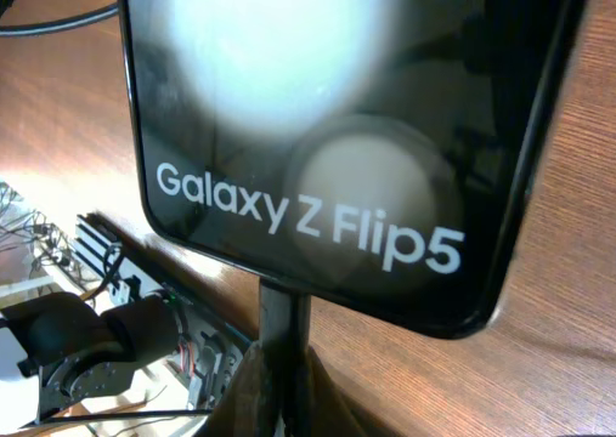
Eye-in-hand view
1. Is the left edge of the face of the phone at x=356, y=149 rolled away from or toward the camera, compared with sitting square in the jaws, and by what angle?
29 degrees away from the camera.
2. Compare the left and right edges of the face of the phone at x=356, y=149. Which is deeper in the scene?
The left edge.
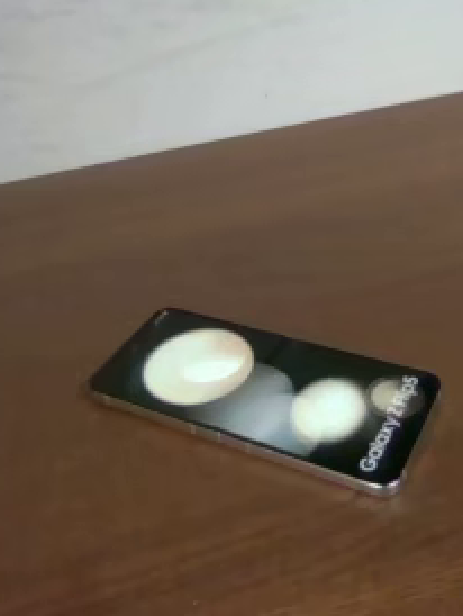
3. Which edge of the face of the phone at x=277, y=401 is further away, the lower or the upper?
The upper edge.
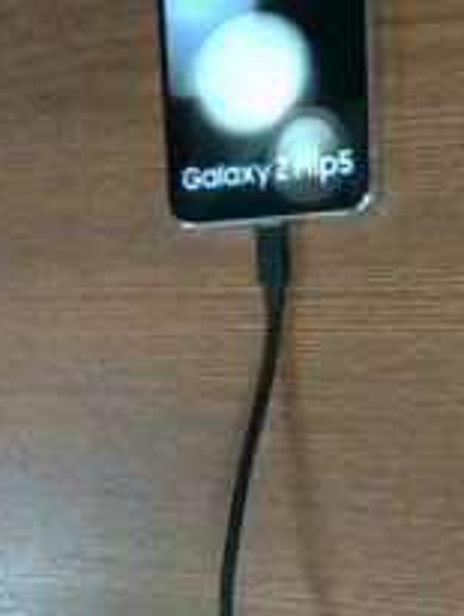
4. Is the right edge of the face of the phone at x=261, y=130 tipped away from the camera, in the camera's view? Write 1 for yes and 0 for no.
0
